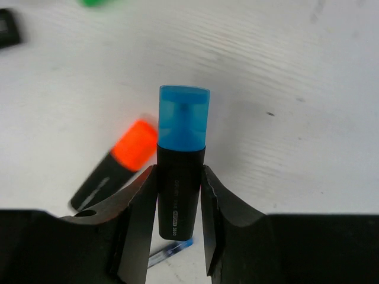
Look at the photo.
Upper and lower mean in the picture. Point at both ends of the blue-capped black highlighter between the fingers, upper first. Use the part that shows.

181,85 and 178,240

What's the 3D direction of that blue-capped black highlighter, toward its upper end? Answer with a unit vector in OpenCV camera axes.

(0.04, -0.92, -0.38)

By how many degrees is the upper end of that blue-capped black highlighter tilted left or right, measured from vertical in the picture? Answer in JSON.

{"direction": "right", "degrees": 1}

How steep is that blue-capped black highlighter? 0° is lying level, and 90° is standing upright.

7 degrees

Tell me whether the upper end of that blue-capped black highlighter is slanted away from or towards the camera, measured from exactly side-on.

Towards

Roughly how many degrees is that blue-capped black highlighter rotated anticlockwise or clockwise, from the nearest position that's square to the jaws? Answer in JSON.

{"direction": "clockwise", "degrees": 2}

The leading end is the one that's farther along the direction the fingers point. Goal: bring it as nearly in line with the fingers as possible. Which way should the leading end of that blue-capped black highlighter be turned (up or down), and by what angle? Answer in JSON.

{"turn": "down", "degrees": 62}

